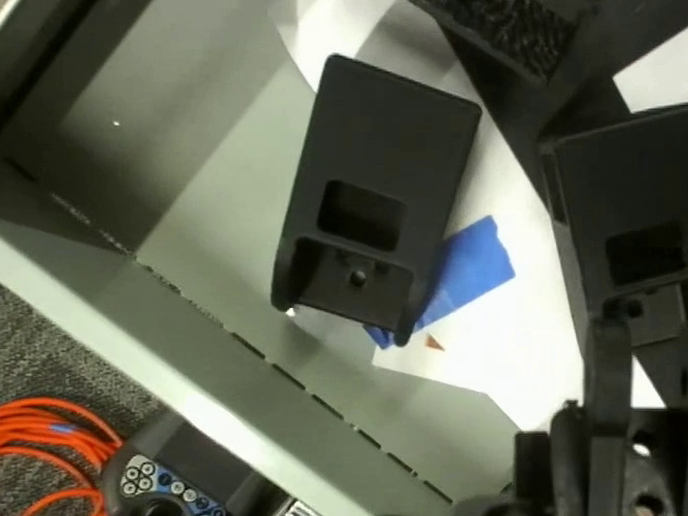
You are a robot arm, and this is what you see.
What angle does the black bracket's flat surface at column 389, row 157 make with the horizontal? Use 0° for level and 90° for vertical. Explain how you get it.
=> Normal (right, down, forward): x=-0.11, y=0.17, z=-0.98
Up: x=-0.13, y=0.16, z=-0.98
Result: 1 deg
